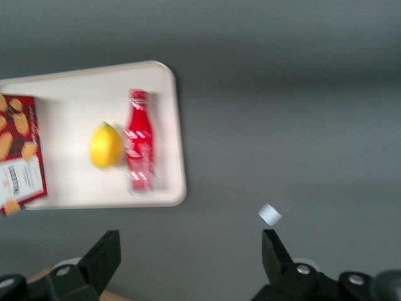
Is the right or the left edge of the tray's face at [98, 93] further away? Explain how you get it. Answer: Normal (right, down, forward): (-0.12, 0.15, -0.98)
Result: the left edge
